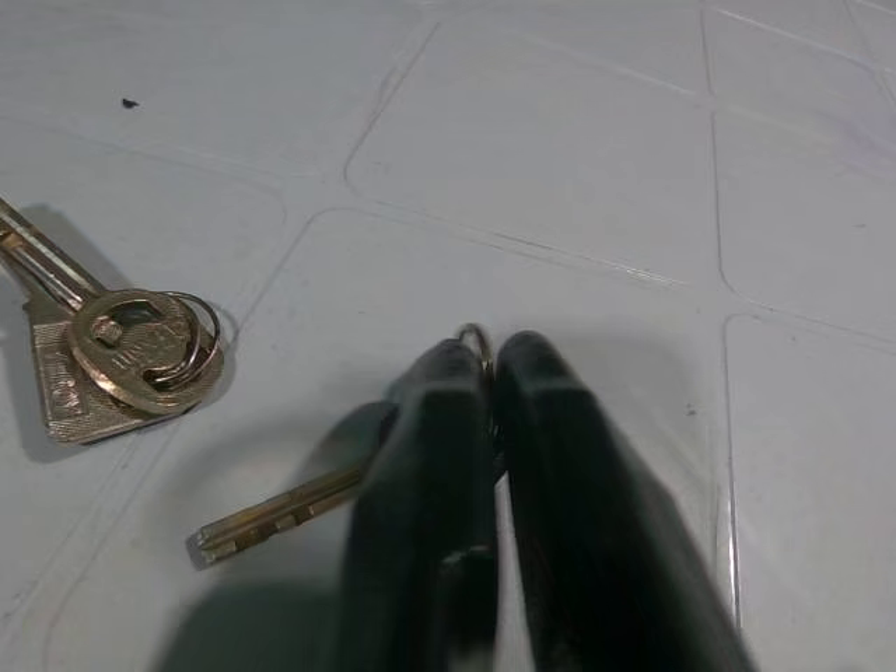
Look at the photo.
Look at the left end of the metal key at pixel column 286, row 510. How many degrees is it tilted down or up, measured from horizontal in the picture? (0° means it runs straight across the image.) 26° down
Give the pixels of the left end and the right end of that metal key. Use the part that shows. column 191, row 555 and column 371, row 469
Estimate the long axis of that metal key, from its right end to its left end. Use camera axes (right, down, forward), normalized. x=-0.85, y=0.34, z=-0.41
